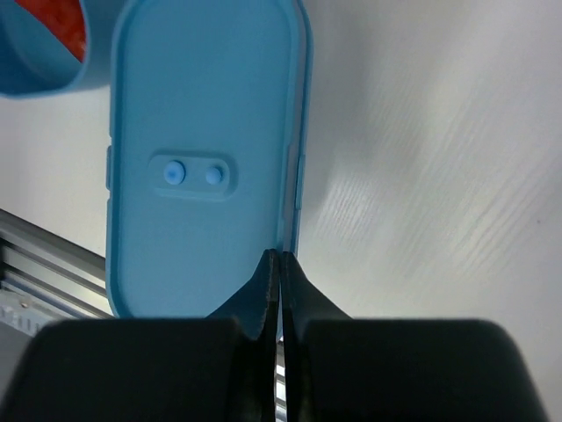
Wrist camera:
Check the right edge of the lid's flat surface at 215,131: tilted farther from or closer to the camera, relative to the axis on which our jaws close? Closer to the camera.
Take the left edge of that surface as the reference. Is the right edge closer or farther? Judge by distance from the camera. Closer.
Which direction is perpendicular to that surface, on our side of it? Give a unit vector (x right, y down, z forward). x=-0.30, y=0.10, z=-0.95
